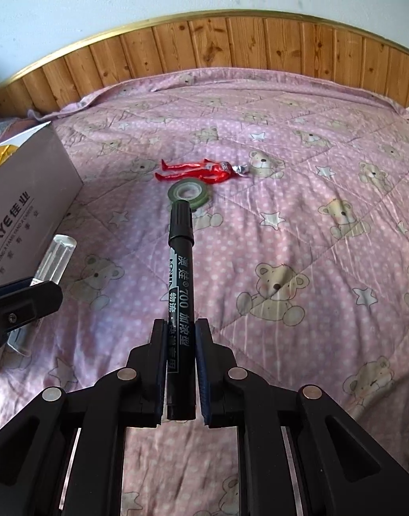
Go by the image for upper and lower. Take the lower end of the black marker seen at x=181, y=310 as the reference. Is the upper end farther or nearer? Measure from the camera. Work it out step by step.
Ends: upper x=179, y=200; lower x=182, y=420
Axis, lower to upper (right, down, forward): (-0.07, -0.84, 0.54)
Result: farther
